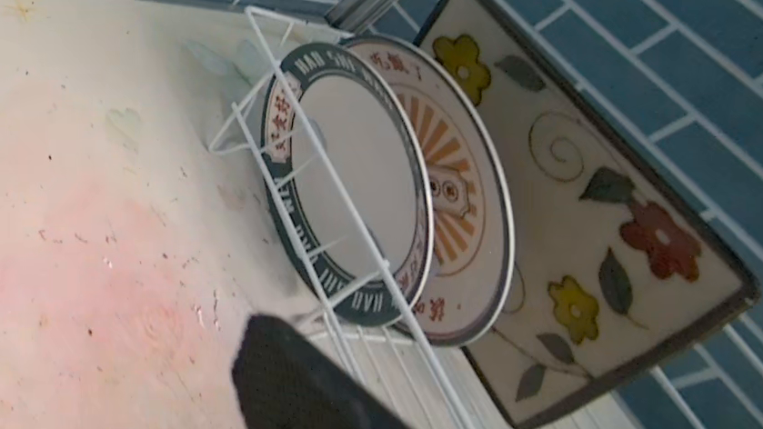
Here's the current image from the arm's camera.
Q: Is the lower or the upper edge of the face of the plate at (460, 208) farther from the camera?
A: lower
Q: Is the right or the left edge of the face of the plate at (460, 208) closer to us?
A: right
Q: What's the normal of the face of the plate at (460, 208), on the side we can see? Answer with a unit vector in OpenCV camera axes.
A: [-0.73, 0.16, -0.66]
